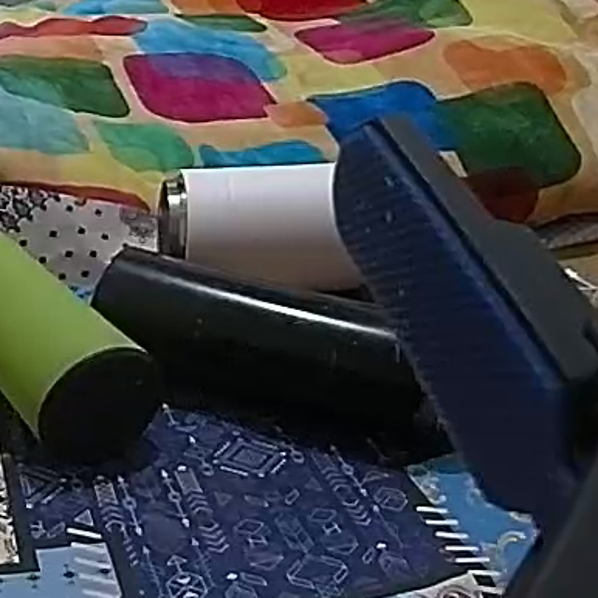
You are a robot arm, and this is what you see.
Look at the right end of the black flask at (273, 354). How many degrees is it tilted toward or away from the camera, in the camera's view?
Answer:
Toward the camera by 14 deg.
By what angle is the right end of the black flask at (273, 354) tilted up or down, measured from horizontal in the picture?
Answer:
Down by 19 deg.
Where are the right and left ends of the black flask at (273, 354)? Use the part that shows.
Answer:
(453, 411) and (94, 286)
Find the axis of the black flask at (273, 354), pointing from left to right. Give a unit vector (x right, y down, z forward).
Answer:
[0.92, 0.33, -0.22]
